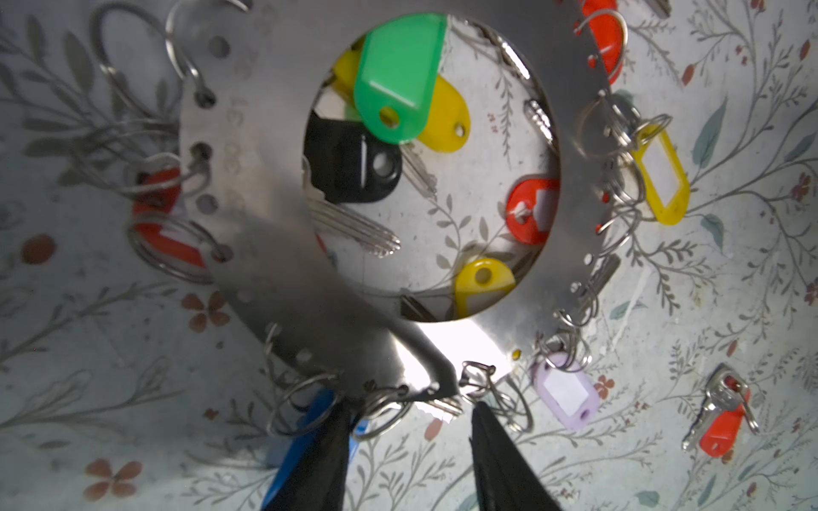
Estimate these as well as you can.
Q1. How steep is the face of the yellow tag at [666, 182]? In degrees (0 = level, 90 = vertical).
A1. 1 degree

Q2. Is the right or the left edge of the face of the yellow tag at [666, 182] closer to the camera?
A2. left

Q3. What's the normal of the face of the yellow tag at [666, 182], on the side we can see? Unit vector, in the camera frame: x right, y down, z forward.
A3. [0.31, 0.18, -0.93]

